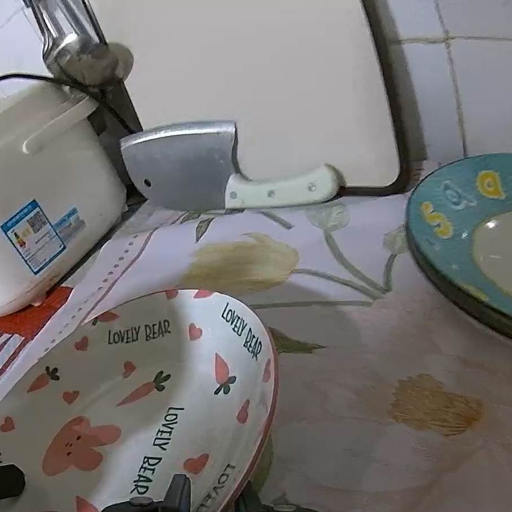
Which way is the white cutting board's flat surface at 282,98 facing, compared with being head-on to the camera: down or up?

Down

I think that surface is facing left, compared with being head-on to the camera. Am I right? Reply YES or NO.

YES

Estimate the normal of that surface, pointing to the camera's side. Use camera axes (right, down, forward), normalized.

(-0.50, 0.46, -0.73)

